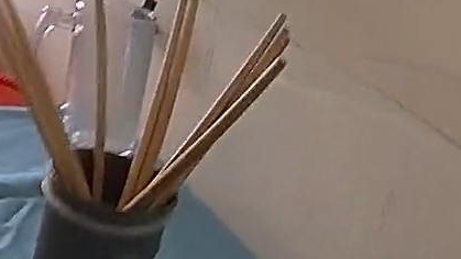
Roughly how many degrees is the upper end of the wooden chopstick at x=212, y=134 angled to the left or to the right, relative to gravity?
Right by 31 degrees.

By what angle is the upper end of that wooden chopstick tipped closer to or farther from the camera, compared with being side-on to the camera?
Farther by 5 degrees.

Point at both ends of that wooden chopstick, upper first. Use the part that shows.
x=283, y=56 and x=136, y=210

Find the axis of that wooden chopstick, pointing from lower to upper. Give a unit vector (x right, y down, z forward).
(0.72, -0.69, 0.11)

